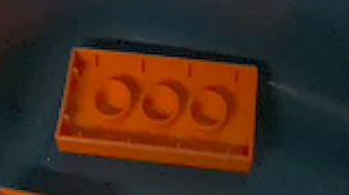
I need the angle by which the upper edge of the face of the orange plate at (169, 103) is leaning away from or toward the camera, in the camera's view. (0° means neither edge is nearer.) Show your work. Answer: Normal (right, down, forward): (-0.01, -0.32, -0.95)
Result: 18 degrees away
